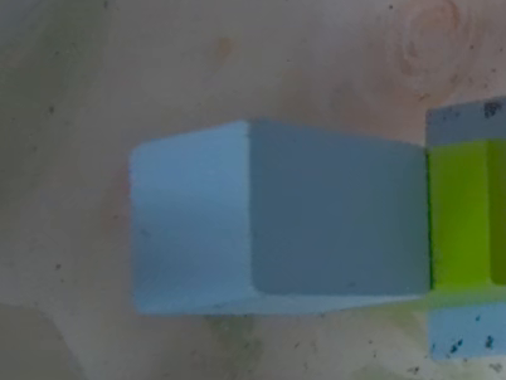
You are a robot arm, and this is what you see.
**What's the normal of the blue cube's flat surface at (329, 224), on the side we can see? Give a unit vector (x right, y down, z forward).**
x=0.50, y=-0.12, z=-0.85

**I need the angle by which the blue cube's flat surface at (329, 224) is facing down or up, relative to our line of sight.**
Up by 7 degrees

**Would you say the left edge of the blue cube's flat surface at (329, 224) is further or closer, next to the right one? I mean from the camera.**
Closer

